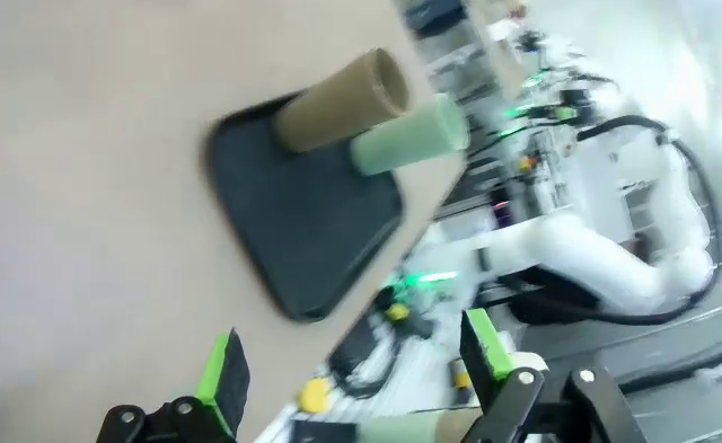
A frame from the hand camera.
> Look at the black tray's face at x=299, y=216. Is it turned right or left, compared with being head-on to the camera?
Right
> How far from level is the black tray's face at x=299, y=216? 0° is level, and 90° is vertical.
0°
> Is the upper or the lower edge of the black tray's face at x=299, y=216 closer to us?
Lower
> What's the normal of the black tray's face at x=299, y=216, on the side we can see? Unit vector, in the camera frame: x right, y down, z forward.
[0.79, -0.23, -0.56]
